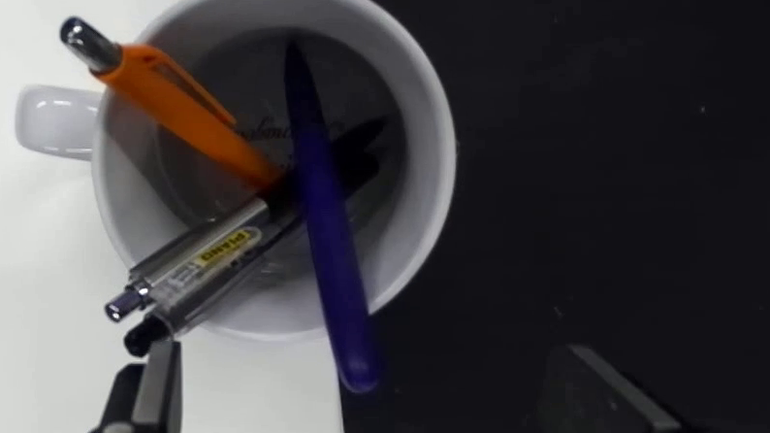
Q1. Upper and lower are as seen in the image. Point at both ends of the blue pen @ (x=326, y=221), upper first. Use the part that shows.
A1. (x=289, y=44) and (x=363, y=392)

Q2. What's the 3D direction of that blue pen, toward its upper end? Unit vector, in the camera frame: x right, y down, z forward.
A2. [-0.21, -0.72, 0.66]

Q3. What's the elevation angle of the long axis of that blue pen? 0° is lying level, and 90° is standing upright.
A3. 50°

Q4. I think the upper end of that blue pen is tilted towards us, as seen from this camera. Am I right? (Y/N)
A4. N

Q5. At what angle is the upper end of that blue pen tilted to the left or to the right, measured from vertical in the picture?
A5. to the left by 12°

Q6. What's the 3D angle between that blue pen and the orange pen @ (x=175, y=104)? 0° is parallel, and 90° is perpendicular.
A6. 74°

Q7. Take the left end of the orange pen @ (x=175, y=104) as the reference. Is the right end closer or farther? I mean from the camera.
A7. farther

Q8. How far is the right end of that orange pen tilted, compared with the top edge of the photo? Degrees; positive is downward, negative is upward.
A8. 37

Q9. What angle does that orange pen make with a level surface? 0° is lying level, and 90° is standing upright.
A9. 53°

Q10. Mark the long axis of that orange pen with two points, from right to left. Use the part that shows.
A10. (x=275, y=180) and (x=66, y=20)

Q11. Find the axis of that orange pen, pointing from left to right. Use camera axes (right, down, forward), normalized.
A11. [0.33, 0.32, 0.89]

